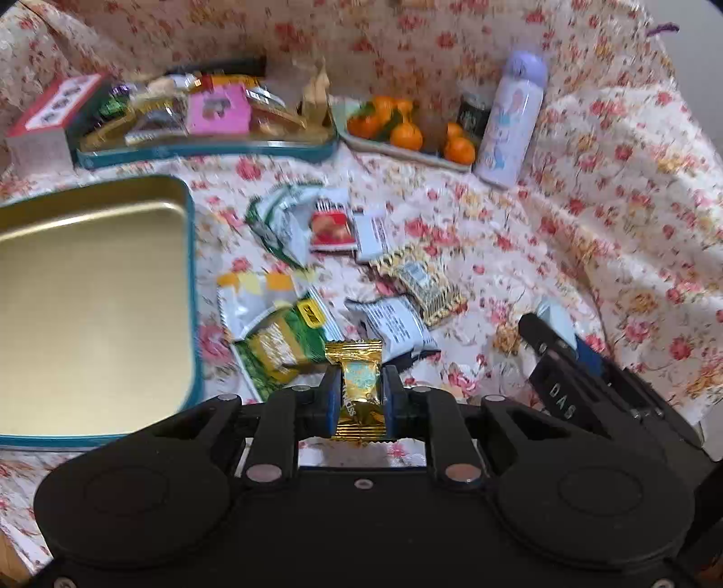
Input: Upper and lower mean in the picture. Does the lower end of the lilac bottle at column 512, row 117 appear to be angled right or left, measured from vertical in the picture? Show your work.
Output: Ends: lower column 490, row 183; upper column 531, row 53
Result: left
